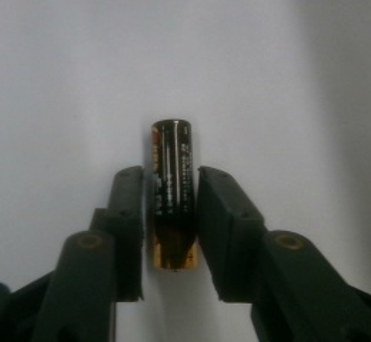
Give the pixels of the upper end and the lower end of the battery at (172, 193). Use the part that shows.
(171, 120) and (174, 270)
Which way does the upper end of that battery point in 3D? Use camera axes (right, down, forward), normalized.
x=-0.03, y=-0.99, z=0.10
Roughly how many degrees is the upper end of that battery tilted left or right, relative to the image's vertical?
1° left.
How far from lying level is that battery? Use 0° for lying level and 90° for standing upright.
3°.
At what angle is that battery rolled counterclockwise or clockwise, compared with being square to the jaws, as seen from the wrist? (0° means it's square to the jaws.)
1° counterclockwise.
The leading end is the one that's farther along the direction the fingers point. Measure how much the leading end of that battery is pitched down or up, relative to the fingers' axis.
66° up.
